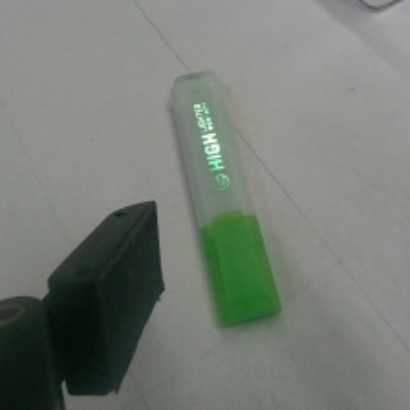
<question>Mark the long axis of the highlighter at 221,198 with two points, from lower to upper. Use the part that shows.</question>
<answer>253,321 and 189,74</answer>
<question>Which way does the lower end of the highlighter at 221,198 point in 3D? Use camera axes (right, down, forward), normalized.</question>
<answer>x=0.21, y=0.88, z=-0.43</answer>
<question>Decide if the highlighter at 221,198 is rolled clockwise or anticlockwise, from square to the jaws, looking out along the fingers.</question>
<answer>Anticlockwise</answer>
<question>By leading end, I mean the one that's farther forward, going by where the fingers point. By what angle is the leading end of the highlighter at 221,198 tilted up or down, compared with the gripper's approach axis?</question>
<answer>Up by 48°</answer>
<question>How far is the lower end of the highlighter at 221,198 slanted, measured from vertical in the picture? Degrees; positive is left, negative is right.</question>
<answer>-15</answer>
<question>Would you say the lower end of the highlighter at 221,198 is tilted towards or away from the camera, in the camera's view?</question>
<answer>Towards the camera</answer>
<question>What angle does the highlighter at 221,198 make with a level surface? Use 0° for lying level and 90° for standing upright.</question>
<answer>0°</answer>
